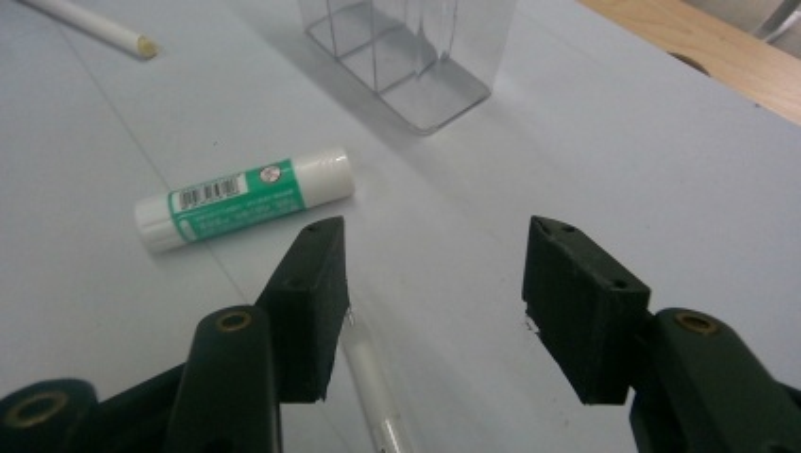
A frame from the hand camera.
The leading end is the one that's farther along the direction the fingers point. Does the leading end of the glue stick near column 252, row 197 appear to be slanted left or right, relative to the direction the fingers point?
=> Right.
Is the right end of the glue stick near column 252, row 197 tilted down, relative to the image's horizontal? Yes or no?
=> No.
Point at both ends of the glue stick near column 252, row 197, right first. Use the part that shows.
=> column 351, row 170 and column 138, row 229
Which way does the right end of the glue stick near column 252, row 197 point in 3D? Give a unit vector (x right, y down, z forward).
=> [0.94, -0.29, 0.19]
